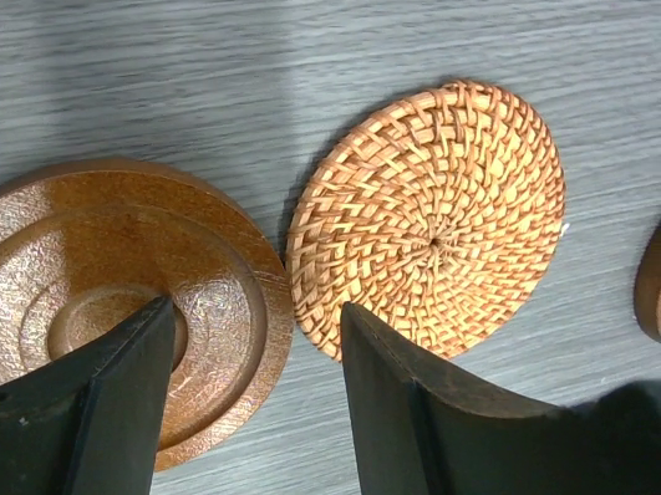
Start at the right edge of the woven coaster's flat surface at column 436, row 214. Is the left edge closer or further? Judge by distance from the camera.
Closer
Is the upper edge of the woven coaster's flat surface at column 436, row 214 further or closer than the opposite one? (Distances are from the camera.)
Closer
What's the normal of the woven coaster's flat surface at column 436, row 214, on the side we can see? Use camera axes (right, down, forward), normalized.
[0.36, 0.40, -0.84]
